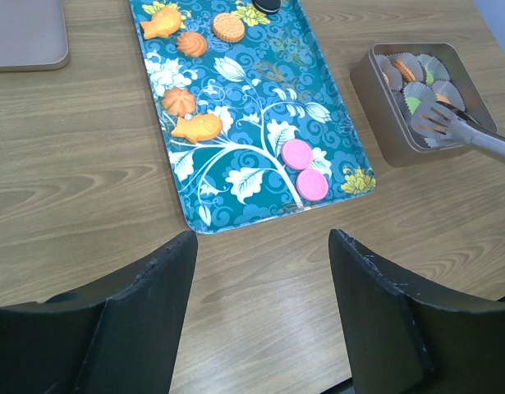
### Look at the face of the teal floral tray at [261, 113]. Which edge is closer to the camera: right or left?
Left.

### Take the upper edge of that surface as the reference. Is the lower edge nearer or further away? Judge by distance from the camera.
Nearer.

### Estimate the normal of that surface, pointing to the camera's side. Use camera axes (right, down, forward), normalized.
(0.26, -0.33, -0.91)

